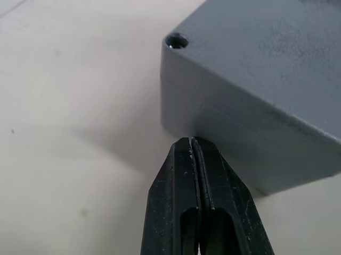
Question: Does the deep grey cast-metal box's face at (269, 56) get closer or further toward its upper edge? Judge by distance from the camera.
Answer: further

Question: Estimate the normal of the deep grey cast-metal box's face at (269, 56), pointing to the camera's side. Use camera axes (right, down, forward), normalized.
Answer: (0.05, -0.49, -0.87)

